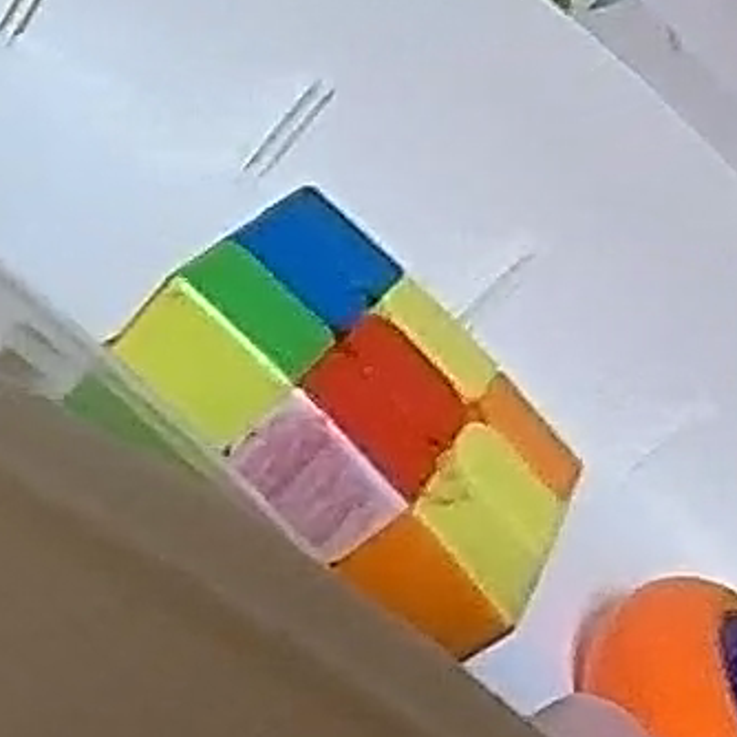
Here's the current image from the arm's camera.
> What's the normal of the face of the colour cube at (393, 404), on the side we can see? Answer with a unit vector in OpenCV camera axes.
x=0.66, y=-0.61, z=-0.45
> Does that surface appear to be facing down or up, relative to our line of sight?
Up
